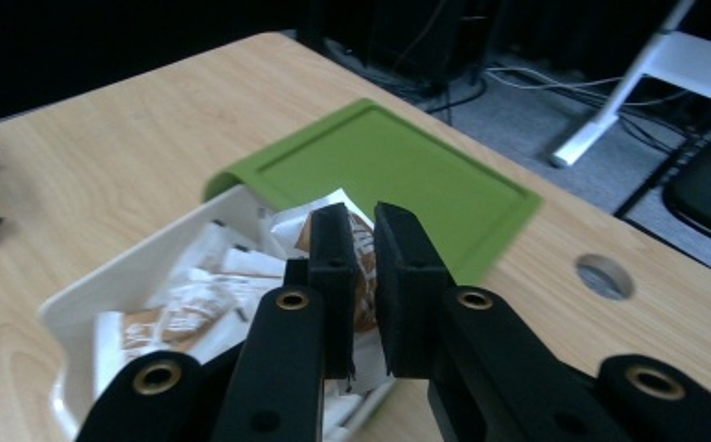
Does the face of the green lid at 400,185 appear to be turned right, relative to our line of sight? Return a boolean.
True

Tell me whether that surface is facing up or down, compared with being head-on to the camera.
Up.

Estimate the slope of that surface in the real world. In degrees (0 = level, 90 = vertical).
1 degree.

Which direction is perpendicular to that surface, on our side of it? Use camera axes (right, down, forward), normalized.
(0.16, -0.67, -0.73)

